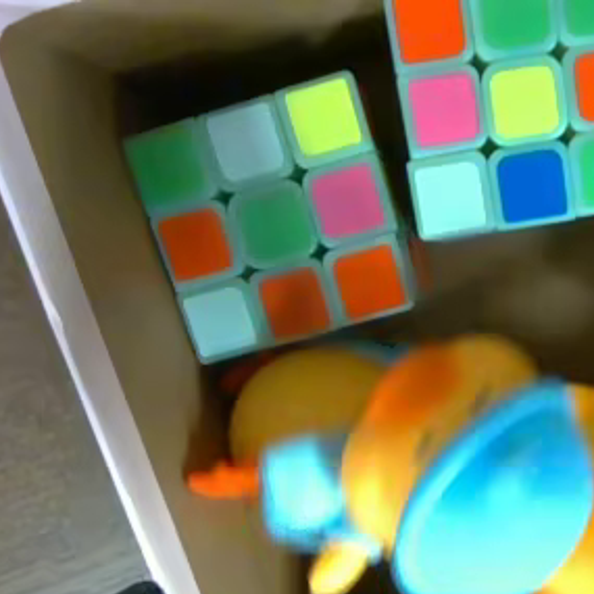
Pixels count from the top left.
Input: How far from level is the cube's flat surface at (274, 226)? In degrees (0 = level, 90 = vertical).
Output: 1°
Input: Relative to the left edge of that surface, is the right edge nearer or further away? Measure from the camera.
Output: Nearer
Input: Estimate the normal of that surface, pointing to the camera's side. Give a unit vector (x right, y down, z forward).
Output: [-0.23, 0.11, -0.97]
